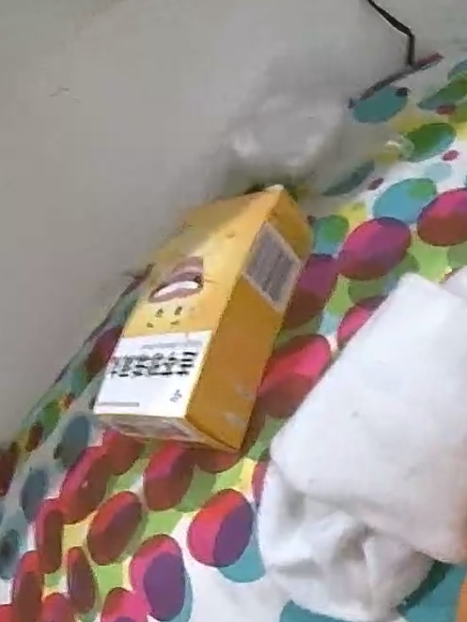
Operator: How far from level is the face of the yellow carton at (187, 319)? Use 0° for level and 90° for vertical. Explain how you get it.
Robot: Normal (right, down, forward): (-0.56, -0.54, -0.63)
Up: (-0.59, -0.53, -0.60)
Result: 2°
